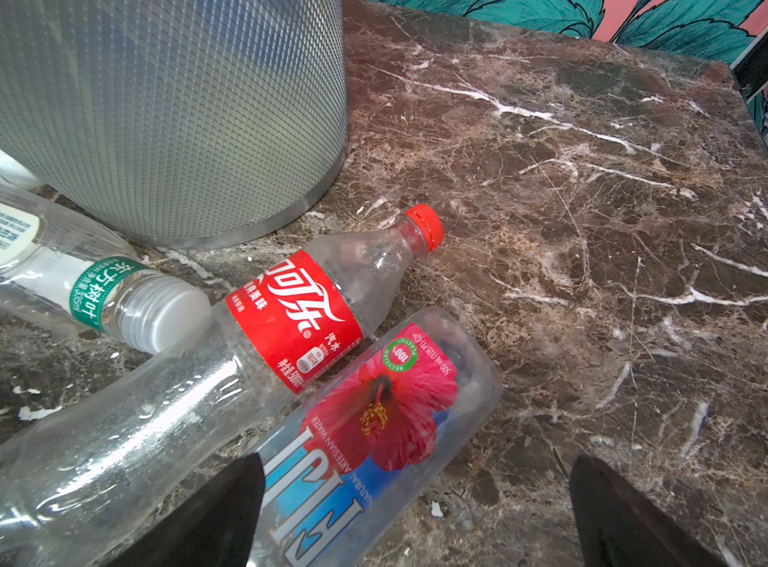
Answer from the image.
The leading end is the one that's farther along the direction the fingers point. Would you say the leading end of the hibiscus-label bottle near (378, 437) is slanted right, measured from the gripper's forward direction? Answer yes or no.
Yes
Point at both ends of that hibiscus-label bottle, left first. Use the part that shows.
(247, 562) and (477, 343)
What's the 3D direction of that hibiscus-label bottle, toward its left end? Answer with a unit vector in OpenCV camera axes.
[-0.78, 0.55, -0.29]
